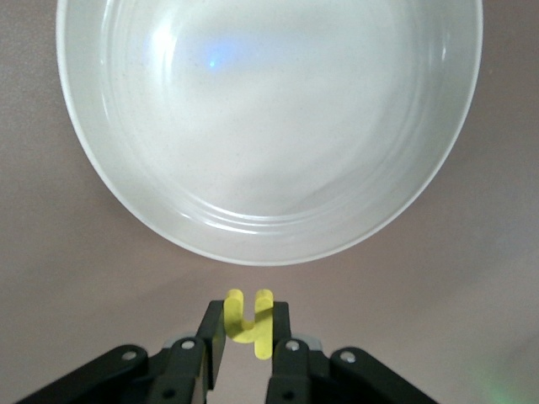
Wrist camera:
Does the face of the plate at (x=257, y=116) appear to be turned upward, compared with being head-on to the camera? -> no
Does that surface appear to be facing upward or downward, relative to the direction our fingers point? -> downward
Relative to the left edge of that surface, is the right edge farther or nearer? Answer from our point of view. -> farther
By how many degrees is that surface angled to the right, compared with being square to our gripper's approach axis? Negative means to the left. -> 11
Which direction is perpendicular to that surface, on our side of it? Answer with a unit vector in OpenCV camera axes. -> [0.18, 0.42, -0.89]
